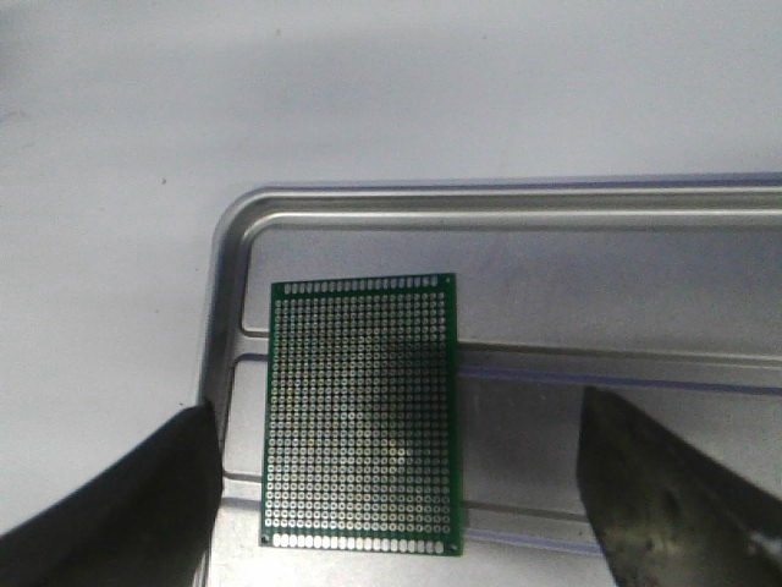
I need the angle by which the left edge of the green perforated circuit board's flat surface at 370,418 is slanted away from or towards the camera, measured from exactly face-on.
15° away.
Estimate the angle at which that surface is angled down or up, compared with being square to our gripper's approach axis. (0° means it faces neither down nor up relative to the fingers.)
35° up.
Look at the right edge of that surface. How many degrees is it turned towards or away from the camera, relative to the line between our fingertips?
12° towards.
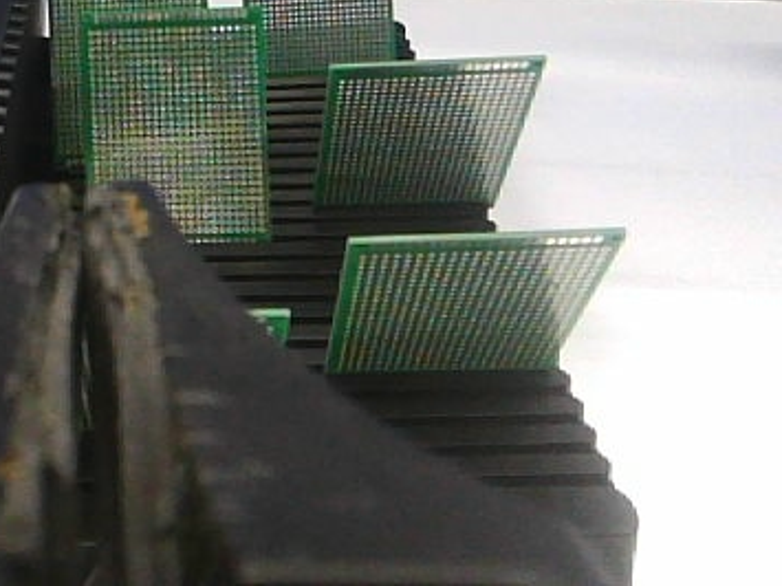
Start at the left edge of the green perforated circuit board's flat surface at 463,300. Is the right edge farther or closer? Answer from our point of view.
Farther.
